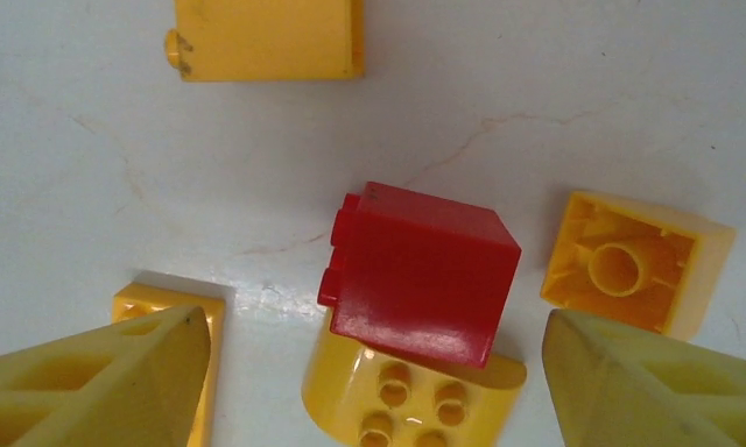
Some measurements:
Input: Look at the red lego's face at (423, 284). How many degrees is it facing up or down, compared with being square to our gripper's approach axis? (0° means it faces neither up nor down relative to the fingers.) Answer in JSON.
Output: {"direction": "up", "degrees": 16}
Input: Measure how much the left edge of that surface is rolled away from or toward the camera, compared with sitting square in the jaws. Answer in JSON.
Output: {"direction": "away", "degrees": 5}
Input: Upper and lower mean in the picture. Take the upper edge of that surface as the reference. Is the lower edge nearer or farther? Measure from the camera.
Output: farther
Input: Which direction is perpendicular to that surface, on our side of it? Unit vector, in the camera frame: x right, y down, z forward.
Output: x=-0.10, y=0.30, z=-0.95
